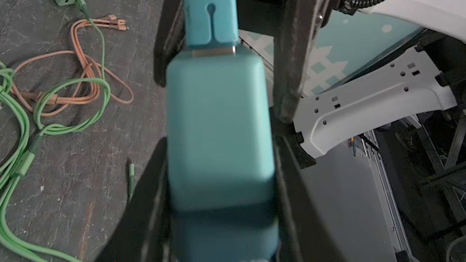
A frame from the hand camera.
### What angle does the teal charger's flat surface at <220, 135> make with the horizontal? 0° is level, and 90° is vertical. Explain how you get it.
Normal (right, down, forward): [0.05, 0.23, -0.97]
Up: [0.67, -0.39, -0.63]
Result: 56°.

